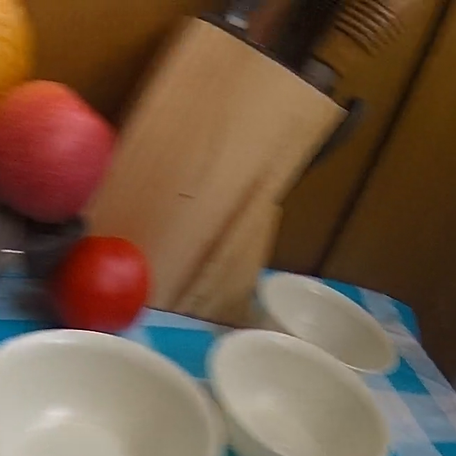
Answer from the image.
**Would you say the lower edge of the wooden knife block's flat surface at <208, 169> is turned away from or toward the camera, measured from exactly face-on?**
away

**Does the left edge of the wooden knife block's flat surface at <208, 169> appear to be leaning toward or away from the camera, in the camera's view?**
toward

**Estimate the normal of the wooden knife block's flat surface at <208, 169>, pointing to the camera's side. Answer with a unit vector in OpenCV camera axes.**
[0.21, 0.40, -0.89]

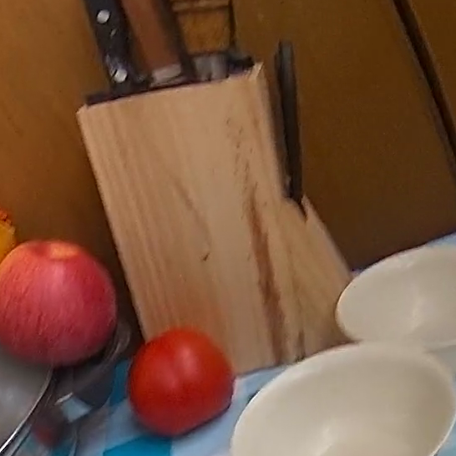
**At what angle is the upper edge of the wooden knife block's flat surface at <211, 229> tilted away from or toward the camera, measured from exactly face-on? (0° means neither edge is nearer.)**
toward by 22°

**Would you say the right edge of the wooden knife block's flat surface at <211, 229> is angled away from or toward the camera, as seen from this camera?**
toward

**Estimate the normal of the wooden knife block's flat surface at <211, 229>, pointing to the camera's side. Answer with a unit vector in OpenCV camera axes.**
[-0.11, 0.37, -0.92]

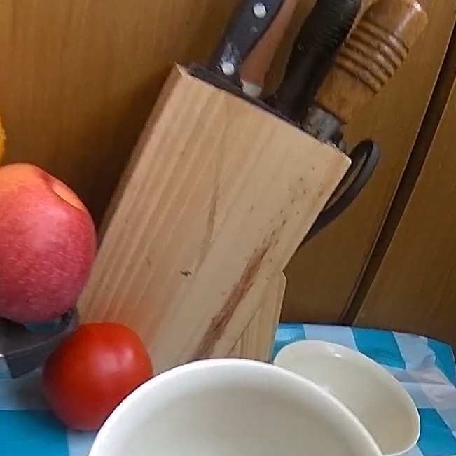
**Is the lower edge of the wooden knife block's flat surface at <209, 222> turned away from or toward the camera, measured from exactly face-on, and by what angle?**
away by 22°

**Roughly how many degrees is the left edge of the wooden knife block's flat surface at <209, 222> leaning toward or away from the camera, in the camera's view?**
toward by 6°

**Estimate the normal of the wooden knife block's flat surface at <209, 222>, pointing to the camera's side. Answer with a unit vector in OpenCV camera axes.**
[0.12, 0.39, -0.91]

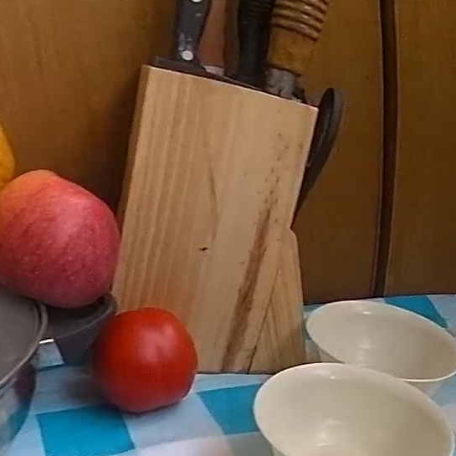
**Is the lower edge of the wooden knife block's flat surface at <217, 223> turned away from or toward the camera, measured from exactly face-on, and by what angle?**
away by 16°

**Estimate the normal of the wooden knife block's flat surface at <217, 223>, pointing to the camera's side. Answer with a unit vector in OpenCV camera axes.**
[0.17, 0.27, -0.95]

